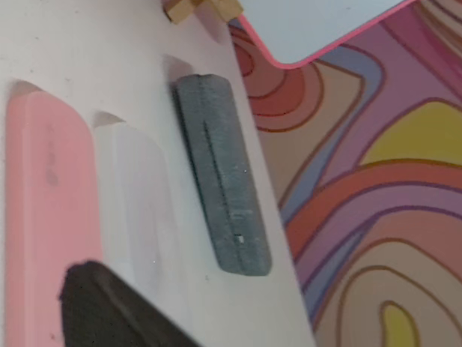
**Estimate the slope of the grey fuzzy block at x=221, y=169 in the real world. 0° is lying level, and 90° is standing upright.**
2 deg.

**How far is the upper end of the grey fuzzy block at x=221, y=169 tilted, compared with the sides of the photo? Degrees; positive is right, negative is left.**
-14

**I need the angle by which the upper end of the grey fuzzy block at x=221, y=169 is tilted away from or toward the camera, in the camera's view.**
Away from the camera by 2 deg.

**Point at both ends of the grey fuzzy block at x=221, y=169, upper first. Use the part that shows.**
x=196, y=74 and x=248, y=276

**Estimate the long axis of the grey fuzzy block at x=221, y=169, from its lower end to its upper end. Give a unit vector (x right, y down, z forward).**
[-0.15, -0.99, 0.02]

